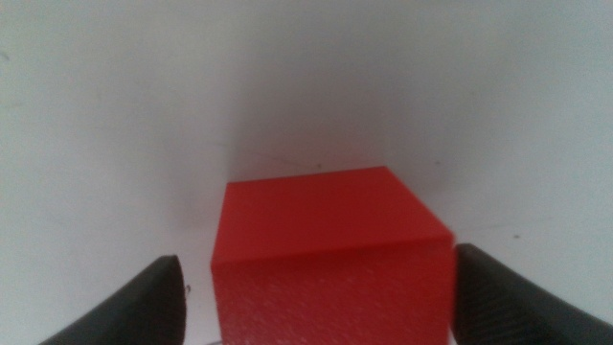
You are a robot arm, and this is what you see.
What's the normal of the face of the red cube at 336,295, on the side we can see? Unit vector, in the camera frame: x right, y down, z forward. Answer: x=0.13, y=0.24, z=-0.96
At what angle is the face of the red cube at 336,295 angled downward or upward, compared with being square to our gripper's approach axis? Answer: Upward by 8 degrees
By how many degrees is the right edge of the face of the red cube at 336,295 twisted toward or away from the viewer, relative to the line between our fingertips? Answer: Away from the viewer by 7 degrees
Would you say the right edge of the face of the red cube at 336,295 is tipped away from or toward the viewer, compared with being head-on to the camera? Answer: Away from the viewer
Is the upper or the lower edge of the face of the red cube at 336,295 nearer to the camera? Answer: The upper edge
